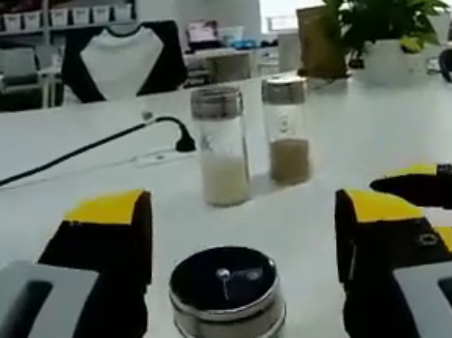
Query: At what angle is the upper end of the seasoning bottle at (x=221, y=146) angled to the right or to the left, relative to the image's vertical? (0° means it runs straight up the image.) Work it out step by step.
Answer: Ends: upper (x=217, y=86); lower (x=227, y=205)
Result: To the left by 5 deg.
